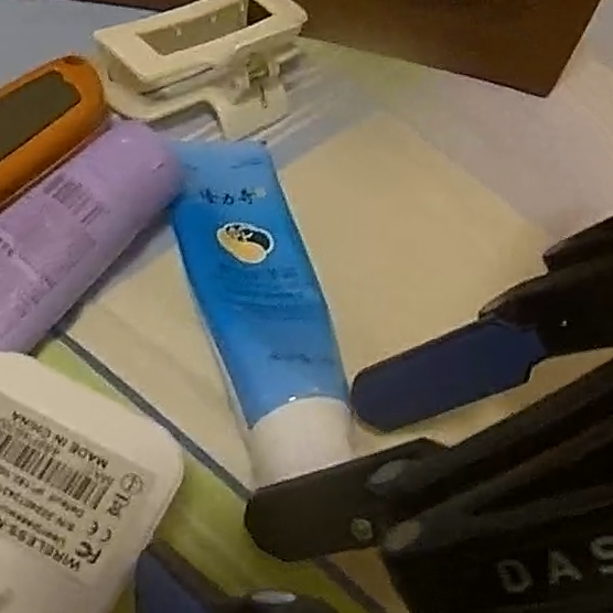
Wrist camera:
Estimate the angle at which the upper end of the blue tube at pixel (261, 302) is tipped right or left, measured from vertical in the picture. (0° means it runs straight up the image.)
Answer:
18 degrees left.
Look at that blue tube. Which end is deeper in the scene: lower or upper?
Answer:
The upper end.
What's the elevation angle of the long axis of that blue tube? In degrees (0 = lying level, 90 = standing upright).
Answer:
6 degrees.
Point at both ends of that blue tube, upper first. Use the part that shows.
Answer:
(201, 135) and (312, 471)
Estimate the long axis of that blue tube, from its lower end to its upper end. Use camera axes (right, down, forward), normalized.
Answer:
[-0.28, -0.75, 0.59]
